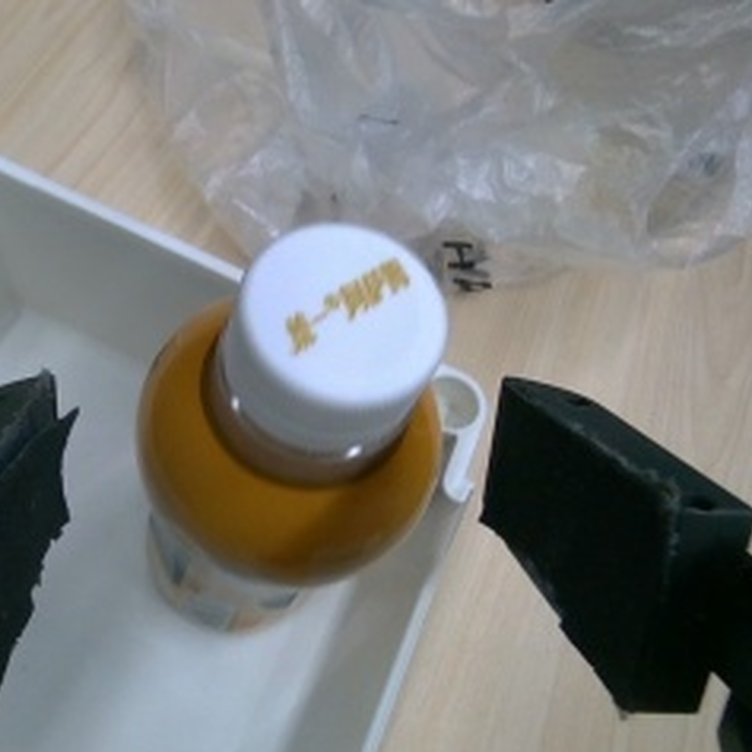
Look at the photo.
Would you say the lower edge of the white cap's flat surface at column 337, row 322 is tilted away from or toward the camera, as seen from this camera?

Toward

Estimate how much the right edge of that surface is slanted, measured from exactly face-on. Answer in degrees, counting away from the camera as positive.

13

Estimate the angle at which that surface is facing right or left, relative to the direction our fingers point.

4 deg right

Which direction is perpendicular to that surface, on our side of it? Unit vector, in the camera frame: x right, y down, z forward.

(0.26, -0.38, -0.89)

